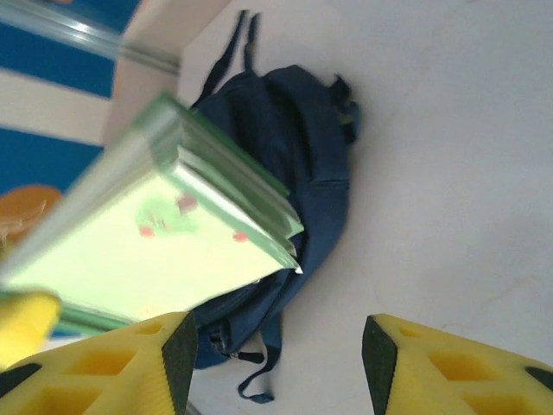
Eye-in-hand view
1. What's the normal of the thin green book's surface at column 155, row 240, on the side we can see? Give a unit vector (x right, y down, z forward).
(0.05, 0.73, -0.69)
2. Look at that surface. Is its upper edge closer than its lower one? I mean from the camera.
Yes
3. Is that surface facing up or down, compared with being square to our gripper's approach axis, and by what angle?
20° down
